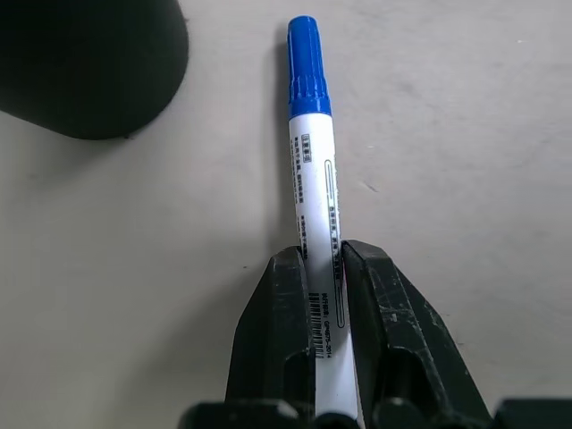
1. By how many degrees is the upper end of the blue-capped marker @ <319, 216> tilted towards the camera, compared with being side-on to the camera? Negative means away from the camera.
-3
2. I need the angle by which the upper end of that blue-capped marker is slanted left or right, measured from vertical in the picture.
5 deg left
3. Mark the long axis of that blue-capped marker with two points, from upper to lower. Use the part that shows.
<300, 16> and <337, 418>
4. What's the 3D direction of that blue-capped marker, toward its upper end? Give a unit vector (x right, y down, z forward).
[-0.09, -1.00, 0.05]
